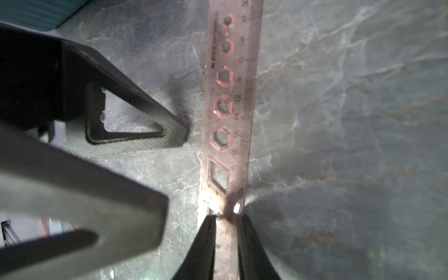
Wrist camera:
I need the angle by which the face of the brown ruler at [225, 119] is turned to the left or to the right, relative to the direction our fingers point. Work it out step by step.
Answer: Normal (right, down, forward): x=-0.45, y=0.10, z=-0.89
Fingers: x=0.01, y=-0.47, z=0.88
Result: Left by 28 deg.
